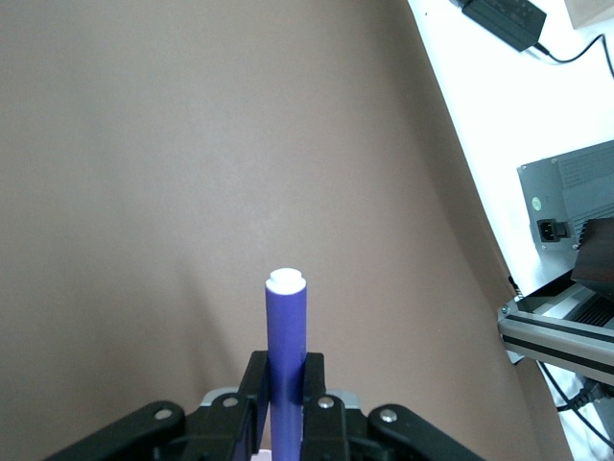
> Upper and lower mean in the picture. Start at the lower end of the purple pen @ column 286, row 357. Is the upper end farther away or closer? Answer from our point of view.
closer
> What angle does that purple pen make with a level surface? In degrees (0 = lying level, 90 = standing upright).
18°
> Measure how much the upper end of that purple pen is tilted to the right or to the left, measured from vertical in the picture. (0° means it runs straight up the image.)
0°
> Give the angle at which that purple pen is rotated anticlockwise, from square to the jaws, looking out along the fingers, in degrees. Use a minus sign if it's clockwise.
-2
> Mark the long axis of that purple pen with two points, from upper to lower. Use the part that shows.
column 285, row 268 and column 286, row 460
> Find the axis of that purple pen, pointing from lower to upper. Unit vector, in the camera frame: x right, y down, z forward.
(0.01, -0.96, -0.27)
